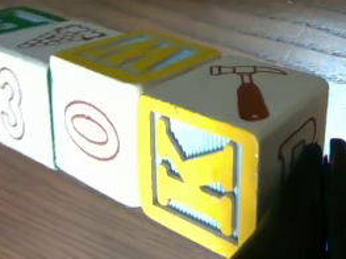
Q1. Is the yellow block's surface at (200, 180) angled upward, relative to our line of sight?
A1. nope

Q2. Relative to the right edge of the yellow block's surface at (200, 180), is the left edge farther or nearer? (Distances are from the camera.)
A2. farther

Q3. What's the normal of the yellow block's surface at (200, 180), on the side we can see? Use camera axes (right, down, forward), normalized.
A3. x=-0.67, y=0.35, z=-0.66

